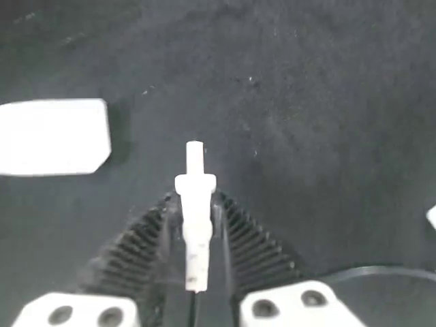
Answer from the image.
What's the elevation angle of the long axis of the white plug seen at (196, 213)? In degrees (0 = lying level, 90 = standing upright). 33°
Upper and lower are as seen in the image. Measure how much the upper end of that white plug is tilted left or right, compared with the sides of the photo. left by 1°
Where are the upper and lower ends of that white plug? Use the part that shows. (195, 141) and (198, 292)
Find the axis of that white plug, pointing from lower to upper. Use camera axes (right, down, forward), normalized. x=-0.03, y=-0.97, z=0.26
